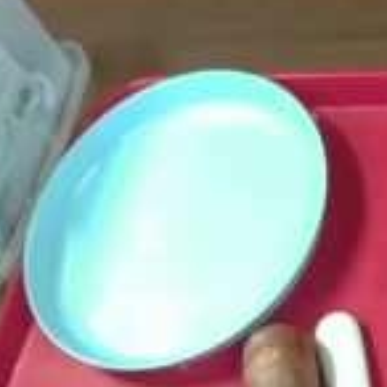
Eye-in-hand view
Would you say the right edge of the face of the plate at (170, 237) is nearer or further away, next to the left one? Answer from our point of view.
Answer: Nearer
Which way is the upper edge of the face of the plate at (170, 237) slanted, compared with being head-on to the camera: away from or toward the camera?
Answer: Away
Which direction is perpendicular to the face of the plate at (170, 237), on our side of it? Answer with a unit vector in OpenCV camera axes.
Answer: (-0.46, -0.50, -0.74)
